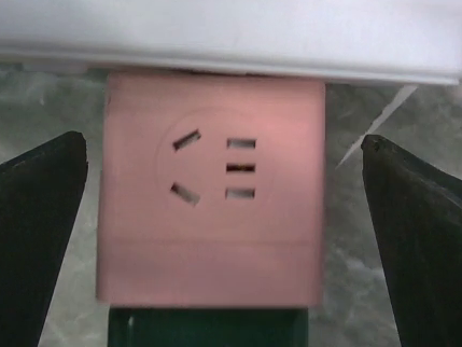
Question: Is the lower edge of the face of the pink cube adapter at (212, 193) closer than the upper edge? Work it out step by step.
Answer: Normal (right, down, forward): (0.01, 0.11, -0.99)
Result: no

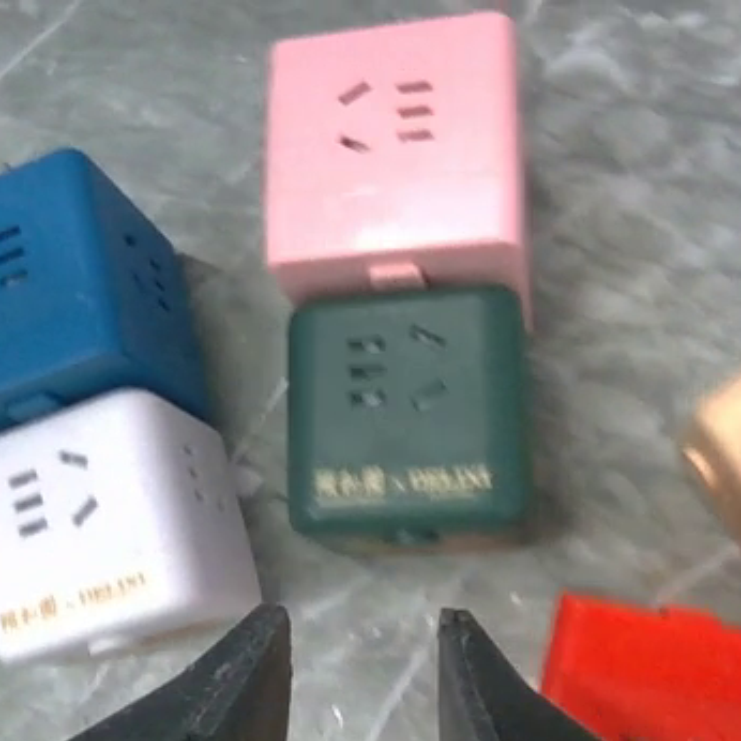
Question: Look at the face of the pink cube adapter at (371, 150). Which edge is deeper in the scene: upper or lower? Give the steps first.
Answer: Normal (right, down, forward): (-0.21, -0.33, -0.92)
Result: upper

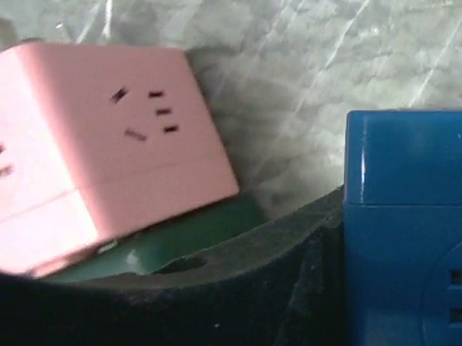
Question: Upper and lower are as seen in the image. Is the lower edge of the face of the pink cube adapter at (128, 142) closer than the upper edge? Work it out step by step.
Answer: Normal (right, down, forward): (0.73, -0.32, -0.60)
Result: yes

